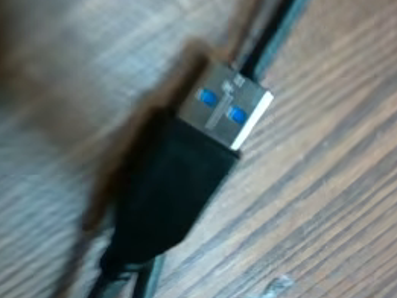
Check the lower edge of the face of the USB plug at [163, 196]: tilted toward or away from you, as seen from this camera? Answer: Away from me.
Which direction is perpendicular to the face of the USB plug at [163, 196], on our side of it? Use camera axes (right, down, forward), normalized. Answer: x=0.05, y=0.43, z=-0.90
